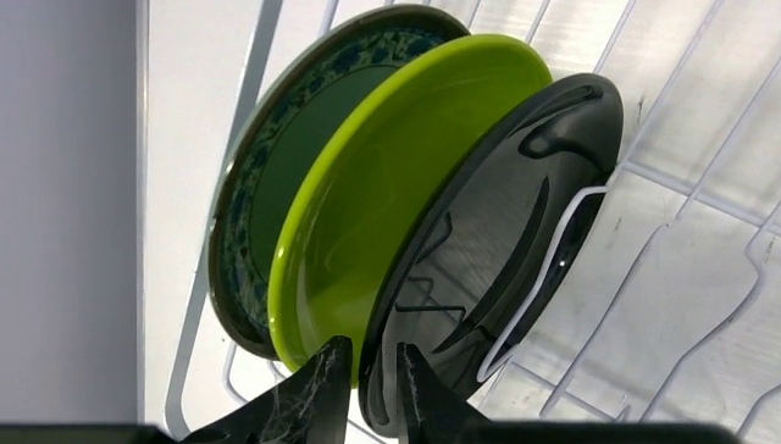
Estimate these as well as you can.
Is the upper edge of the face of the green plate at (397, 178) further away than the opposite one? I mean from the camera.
No.
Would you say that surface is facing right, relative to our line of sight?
Yes.
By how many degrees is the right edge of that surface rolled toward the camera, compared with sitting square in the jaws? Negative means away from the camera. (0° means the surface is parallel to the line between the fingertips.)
-38
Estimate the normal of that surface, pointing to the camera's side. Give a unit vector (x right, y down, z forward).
x=0.61, y=0.45, z=-0.65
